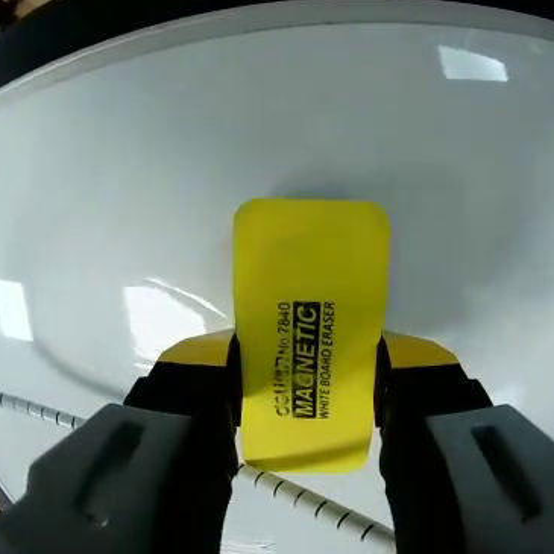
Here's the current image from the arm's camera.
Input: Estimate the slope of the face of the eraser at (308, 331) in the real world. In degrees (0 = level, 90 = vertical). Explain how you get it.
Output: Normal (right, down, forward): x=-0.09, y=0.18, z=-0.98
Up: x=-0.09, y=0.18, z=-0.98
Result: 0 deg
